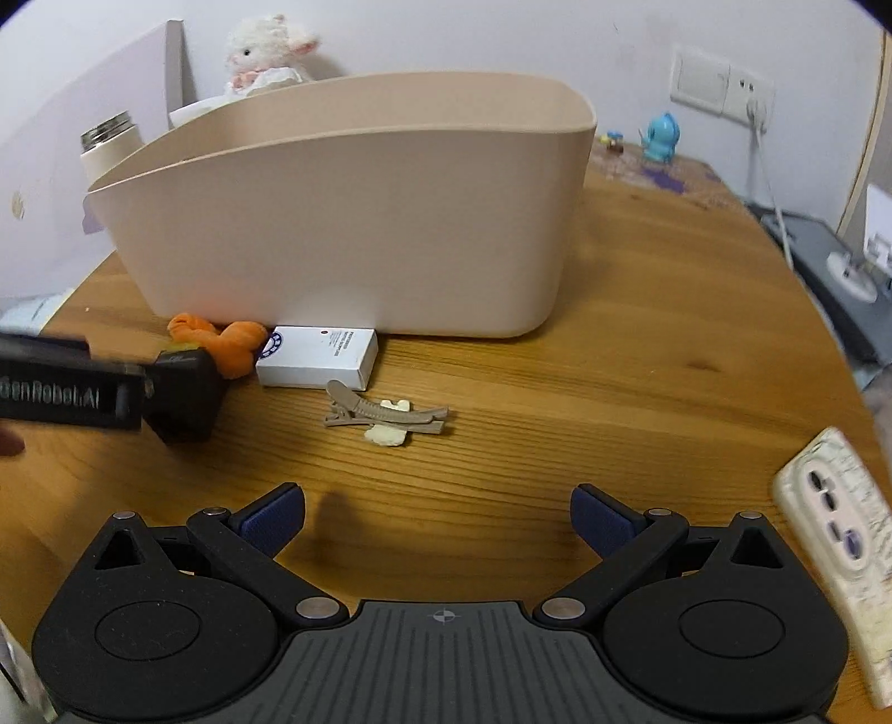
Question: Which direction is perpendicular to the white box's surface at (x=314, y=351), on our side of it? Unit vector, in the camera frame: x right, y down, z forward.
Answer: x=-0.05, y=-0.70, z=-0.71

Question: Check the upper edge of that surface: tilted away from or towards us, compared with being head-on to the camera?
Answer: Away from us

